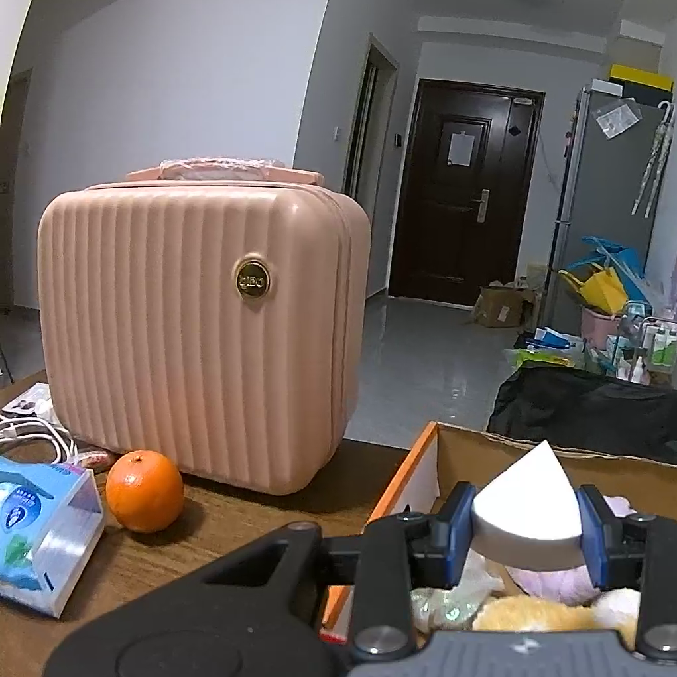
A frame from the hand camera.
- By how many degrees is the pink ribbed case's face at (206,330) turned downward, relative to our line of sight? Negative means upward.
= 16
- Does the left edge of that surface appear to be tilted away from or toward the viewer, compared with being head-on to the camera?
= Away.
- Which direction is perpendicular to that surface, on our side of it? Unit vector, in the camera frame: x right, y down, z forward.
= [-0.30, 0.25, -0.92]
